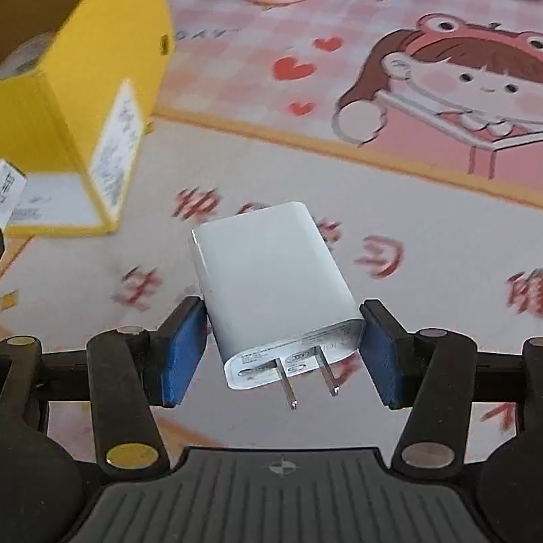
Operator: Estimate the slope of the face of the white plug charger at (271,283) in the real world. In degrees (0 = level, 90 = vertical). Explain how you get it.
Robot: Normal (right, down, forward): x=-0.06, y=-0.59, z=-0.81
Up: x=-0.09, y=-0.55, z=-0.83
Result: 3 degrees.
